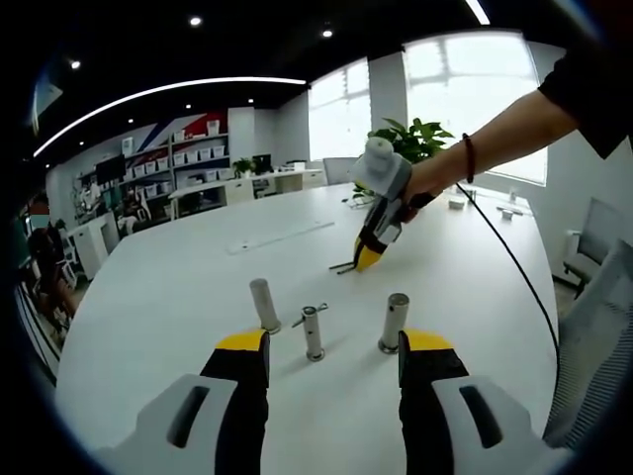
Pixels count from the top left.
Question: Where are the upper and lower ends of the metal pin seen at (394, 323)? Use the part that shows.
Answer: (401, 293) and (385, 353)

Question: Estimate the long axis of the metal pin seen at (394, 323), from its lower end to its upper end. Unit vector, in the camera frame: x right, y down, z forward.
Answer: [-0.04, -0.92, -0.40]

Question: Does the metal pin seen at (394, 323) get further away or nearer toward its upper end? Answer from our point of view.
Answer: Nearer

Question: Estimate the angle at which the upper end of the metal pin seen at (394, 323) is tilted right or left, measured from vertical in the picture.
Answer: 15° right

